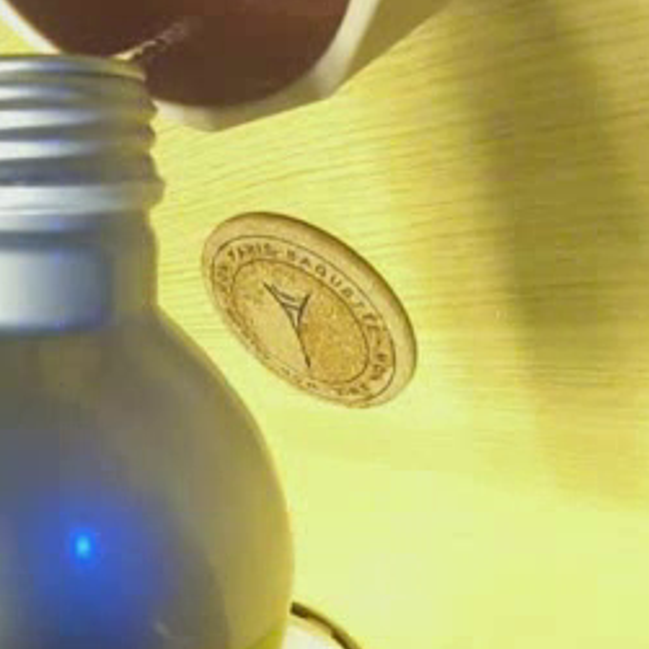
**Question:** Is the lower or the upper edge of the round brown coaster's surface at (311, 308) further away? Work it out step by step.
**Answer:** Normal (right, down, forward): x=-0.49, y=0.59, z=-0.64
Result: The lower edge

